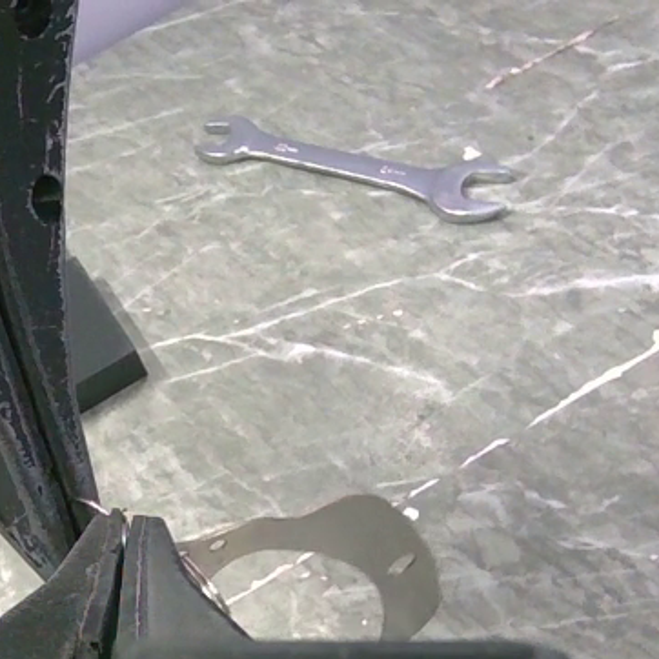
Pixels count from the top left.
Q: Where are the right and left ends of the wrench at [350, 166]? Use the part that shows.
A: [508, 204] and [199, 131]
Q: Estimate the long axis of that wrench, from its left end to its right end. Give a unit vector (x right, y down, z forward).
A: (0.86, 0.32, -0.40)
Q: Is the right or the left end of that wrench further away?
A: The left end
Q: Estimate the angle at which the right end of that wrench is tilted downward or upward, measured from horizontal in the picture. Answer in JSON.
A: {"direction": "down", "degrees": 13}
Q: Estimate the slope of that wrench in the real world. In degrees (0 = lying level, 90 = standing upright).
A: 1 degree
